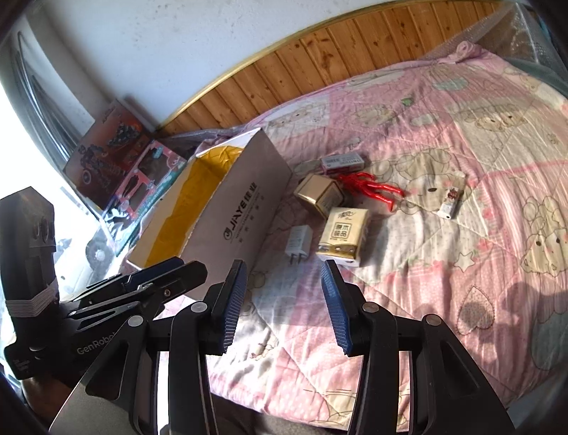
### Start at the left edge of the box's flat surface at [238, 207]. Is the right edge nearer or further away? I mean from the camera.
further away

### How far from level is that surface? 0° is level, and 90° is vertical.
89°

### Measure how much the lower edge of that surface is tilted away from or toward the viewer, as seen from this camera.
toward by 5°

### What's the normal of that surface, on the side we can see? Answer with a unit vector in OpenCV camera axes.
[0.80, -0.04, -0.60]

